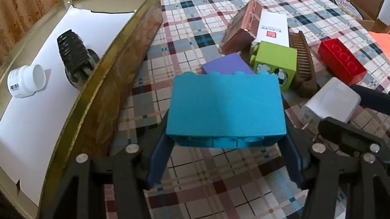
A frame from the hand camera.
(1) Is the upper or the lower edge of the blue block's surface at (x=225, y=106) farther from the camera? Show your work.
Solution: Normal (right, down, forward): [-0.12, -0.36, -0.93]
Result: the upper edge
